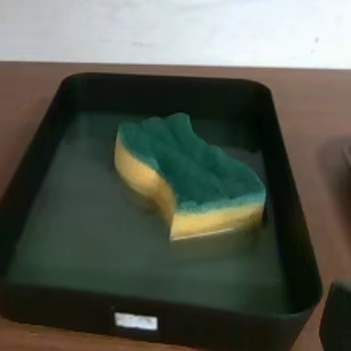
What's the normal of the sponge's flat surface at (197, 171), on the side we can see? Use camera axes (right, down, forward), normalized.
x=0.07, y=-0.80, z=-0.60

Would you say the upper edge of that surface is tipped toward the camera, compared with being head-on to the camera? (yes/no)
No.

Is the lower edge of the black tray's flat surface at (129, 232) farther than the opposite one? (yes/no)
No.

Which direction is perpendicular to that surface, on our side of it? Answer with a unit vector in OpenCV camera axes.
x=0.07, y=-0.81, z=-0.58

